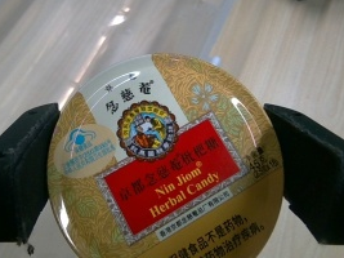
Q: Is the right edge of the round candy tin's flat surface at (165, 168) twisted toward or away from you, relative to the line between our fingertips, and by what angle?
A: 2° away
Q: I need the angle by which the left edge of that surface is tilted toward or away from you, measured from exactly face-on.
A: 8° toward
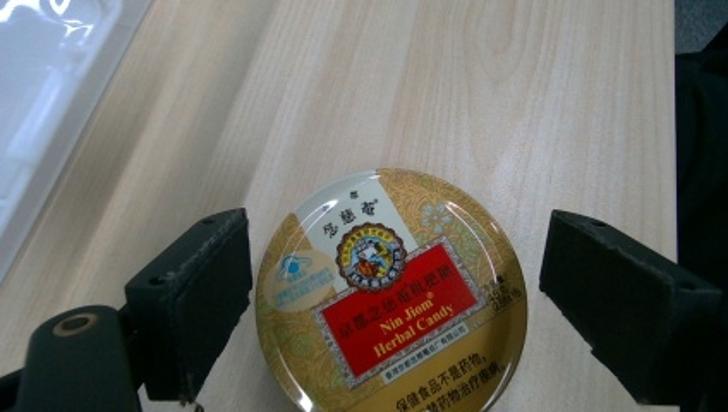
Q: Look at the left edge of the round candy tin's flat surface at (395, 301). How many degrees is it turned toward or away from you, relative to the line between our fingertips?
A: 2° toward
